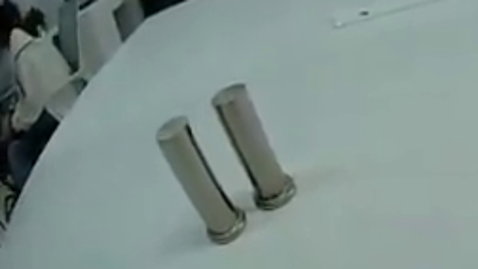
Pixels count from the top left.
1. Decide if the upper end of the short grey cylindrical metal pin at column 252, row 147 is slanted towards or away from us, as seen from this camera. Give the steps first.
Ends: upper column 226, row 88; lower column 282, row 205
Axis, lower to upper (right, down, forward): (-0.41, -0.80, -0.43)
Result: towards
